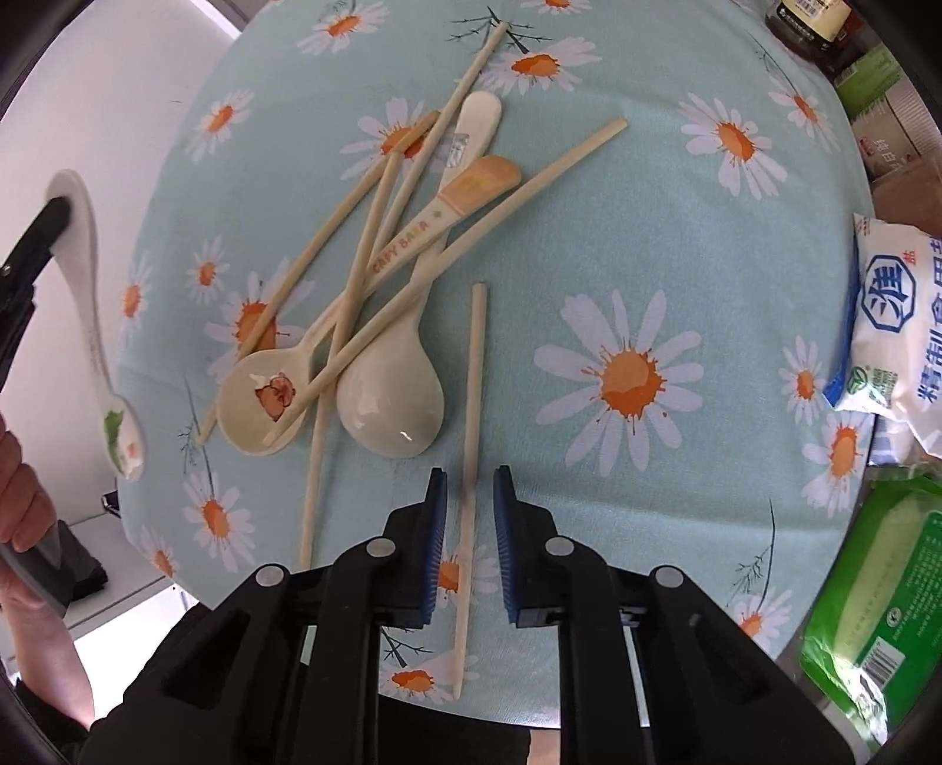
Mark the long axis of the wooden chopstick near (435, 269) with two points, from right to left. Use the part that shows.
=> (626, 121) and (266, 446)
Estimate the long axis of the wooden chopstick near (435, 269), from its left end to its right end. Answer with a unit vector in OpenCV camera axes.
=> x=0.72, y=-0.69, z=0.00
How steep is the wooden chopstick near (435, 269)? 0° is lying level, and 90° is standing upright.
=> 7°
